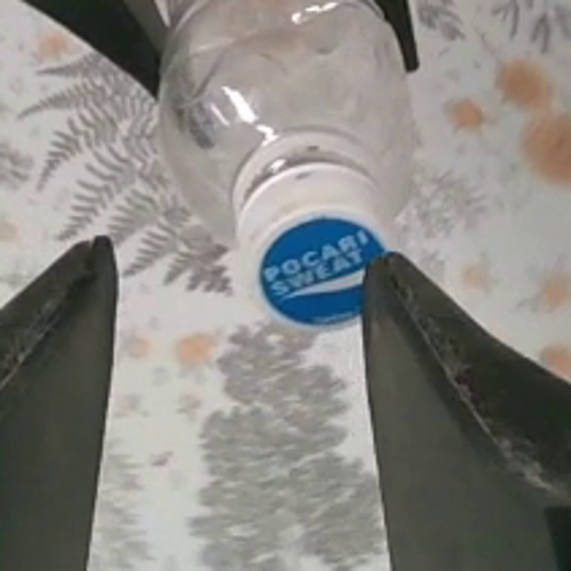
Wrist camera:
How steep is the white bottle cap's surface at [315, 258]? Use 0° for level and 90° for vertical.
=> 49 deg
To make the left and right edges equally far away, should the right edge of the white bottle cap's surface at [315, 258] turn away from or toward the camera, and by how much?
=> turn it toward the camera by 7 deg
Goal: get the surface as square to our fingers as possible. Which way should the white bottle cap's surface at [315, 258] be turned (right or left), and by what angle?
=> turn it left by 4 deg
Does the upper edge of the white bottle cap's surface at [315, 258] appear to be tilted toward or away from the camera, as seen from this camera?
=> toward
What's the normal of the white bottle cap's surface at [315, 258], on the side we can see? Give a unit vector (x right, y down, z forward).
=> (0.08, 0.51, -0.86)
